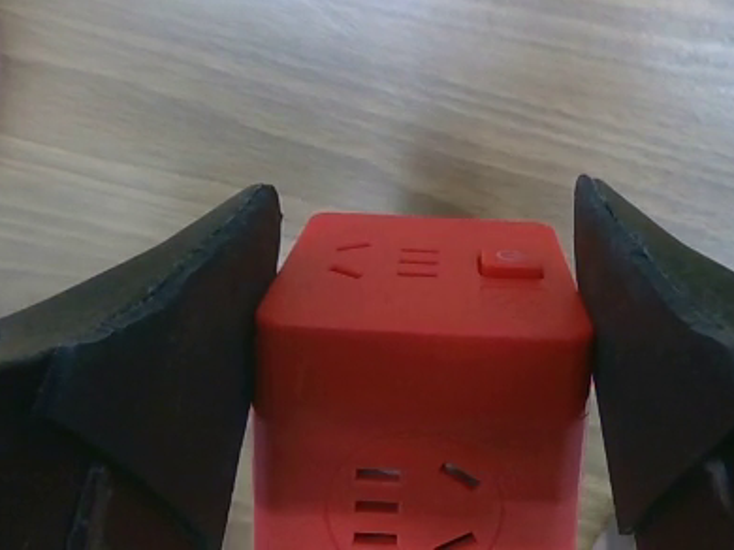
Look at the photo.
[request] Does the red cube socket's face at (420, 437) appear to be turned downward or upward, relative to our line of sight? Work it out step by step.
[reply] Normal (right, down, forward): (-0.12, 0.30, -0.95)
Result: downward
